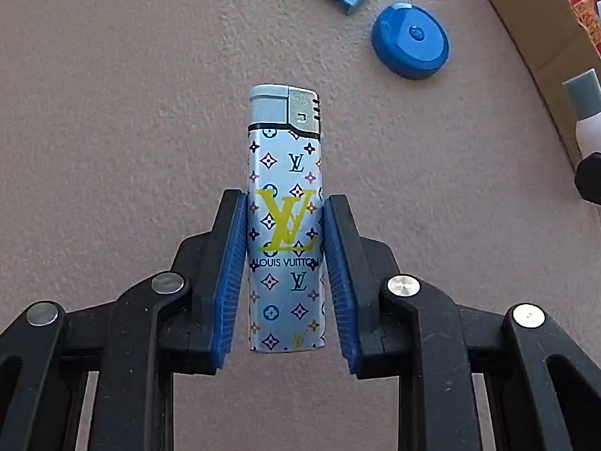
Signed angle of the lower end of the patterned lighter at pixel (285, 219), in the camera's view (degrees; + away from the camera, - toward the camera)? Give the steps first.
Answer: Ends: lower (285, 352); upper (286, 85)
Axis, upper to lower (right, down, forward): x=0.00, y=1.00, z=-0.05
Result: -4
